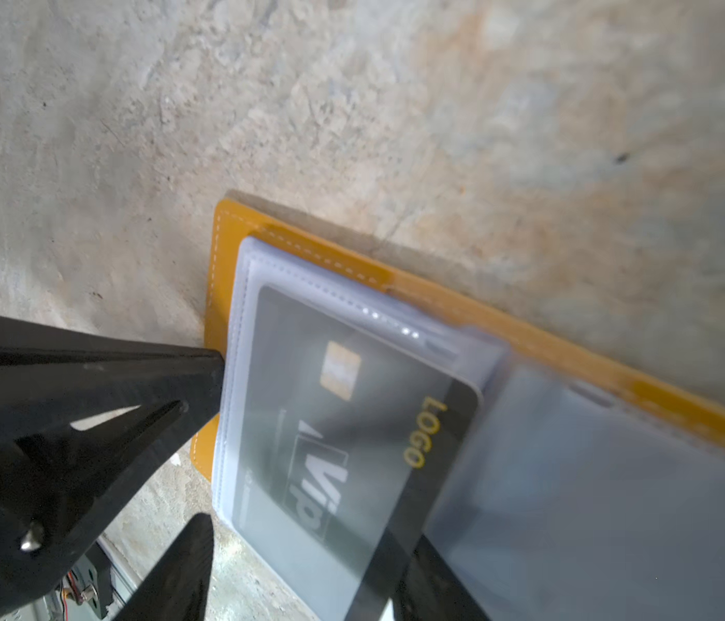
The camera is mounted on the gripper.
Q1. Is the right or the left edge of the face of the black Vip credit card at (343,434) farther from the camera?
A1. the left edge

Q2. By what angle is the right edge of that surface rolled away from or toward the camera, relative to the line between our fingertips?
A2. 36 deg toward the camera

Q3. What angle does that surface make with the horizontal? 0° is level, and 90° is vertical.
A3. 3 deg

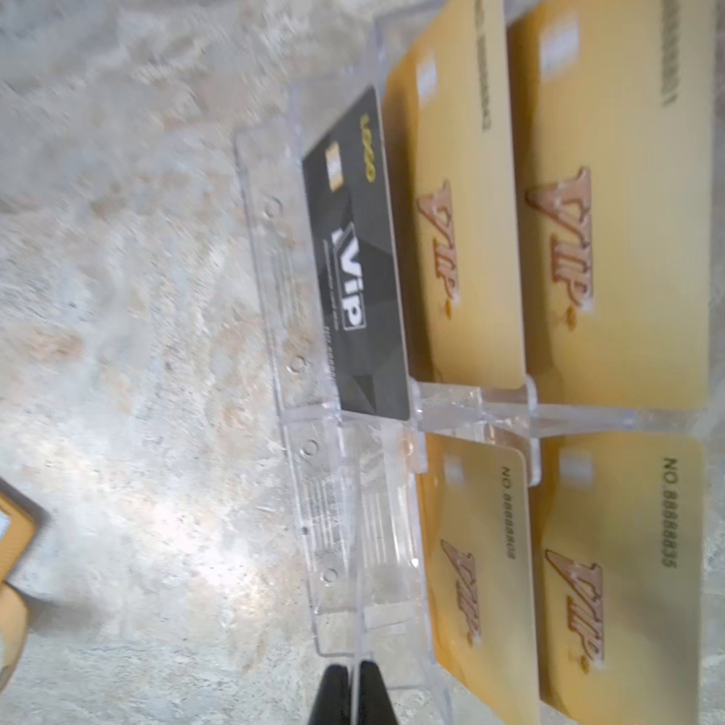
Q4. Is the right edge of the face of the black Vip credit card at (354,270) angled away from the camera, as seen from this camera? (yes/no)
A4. no

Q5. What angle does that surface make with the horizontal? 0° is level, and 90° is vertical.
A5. 54 deg

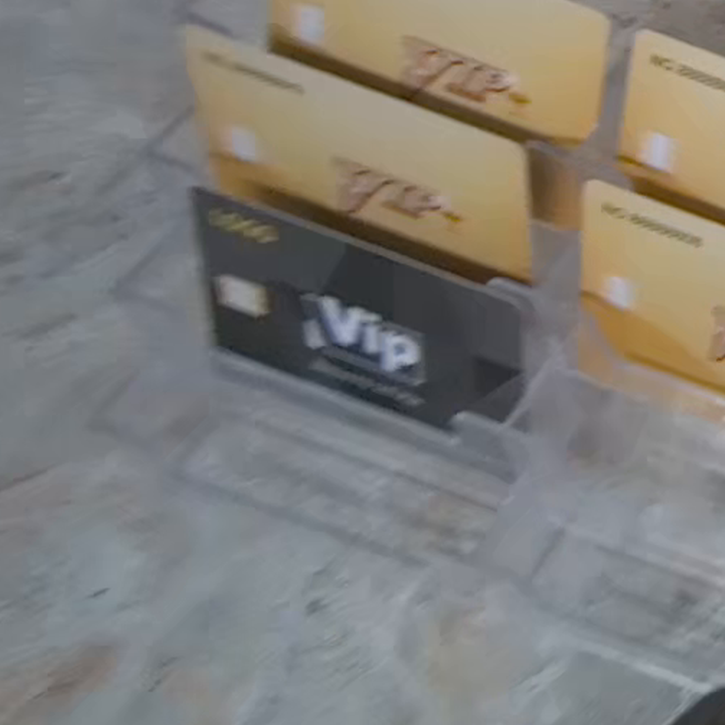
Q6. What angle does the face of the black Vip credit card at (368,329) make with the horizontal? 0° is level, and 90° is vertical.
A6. 54 deg

